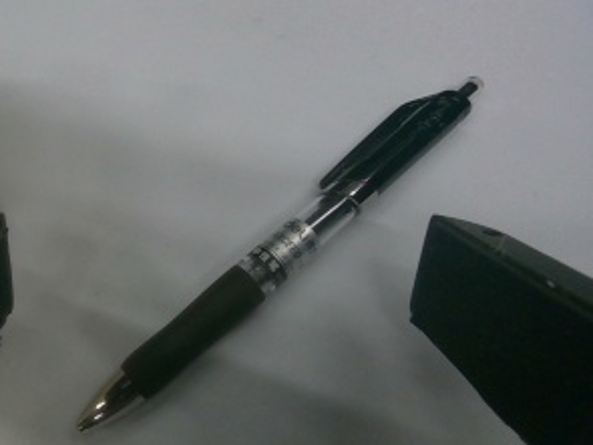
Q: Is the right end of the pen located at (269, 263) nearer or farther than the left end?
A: farther
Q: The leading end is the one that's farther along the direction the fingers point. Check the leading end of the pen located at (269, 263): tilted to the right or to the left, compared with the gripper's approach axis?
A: to the right
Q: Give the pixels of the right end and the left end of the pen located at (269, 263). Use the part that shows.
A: (472, 74) and (82, 434)
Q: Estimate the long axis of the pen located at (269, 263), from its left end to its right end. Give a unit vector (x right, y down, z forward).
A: (0.66, -0.62, 0.42)
